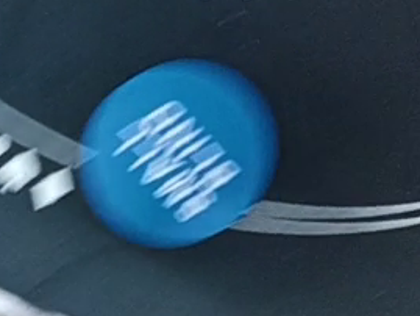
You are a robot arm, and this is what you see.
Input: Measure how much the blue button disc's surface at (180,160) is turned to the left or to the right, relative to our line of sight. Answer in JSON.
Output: {"direction": "right", "degrees": 4}
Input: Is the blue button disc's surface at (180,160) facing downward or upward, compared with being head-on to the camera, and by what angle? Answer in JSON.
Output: {"direction": "down", "degrees": 14}
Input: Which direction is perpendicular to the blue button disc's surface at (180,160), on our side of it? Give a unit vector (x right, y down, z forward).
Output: x=0.11, y=0.24, z=-0.96
